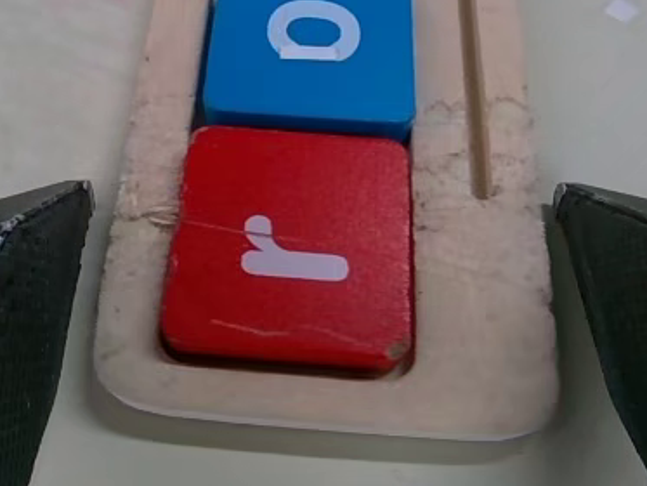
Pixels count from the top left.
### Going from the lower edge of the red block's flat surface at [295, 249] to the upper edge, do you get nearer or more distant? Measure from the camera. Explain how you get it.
Normal (right, down, forward): (0.08, -0.33, -0.94)
Result: More distant

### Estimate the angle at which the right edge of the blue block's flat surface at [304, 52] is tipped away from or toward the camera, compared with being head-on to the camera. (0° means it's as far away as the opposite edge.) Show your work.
Normal (right, down, forward): (0.07, -0.35, -0.93)
Result: Away by 3°

